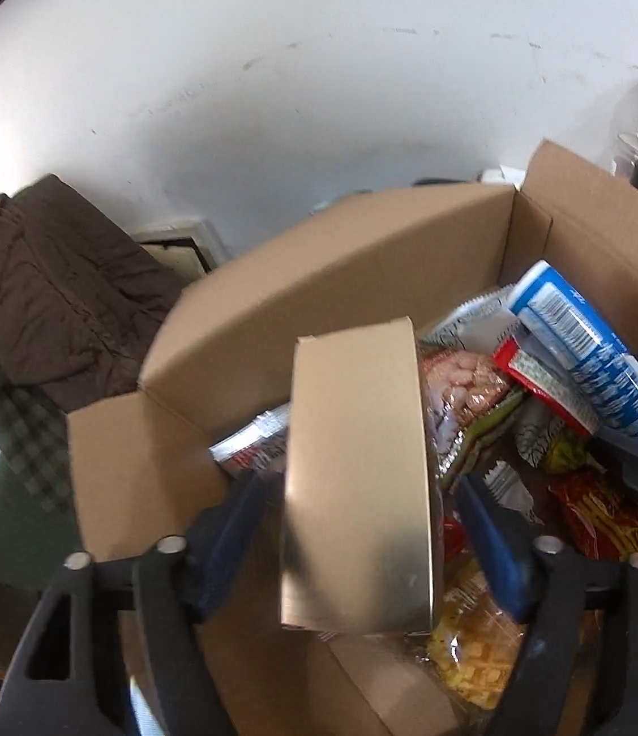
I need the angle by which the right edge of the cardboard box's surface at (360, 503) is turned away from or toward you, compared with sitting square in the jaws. Toward by 16°.
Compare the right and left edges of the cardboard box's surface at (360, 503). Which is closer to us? Right.
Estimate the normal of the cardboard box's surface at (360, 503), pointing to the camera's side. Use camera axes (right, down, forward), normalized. x=-0.36, y=-0.47, z=-0.81
